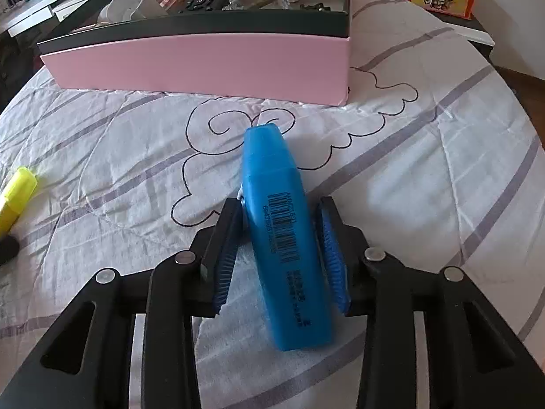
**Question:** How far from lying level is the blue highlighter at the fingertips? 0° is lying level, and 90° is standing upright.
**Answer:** 8°

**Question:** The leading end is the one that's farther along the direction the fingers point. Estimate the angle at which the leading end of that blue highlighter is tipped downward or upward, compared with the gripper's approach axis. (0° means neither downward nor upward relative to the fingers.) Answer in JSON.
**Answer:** {"direction": "up", "degrees": 44}

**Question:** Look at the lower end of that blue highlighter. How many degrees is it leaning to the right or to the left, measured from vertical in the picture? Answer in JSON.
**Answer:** {"direction": "right", "degrees": 12}

